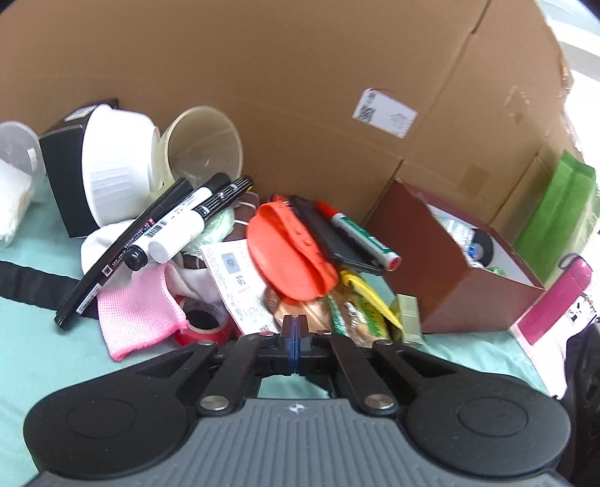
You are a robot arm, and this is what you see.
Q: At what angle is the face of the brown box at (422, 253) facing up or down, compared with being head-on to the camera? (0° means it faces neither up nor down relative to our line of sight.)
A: 13 degrees up.
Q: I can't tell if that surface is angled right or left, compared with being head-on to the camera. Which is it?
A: Left.
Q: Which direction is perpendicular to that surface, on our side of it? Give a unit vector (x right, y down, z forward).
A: x=-0.91, y=-0.19, z=-0.37
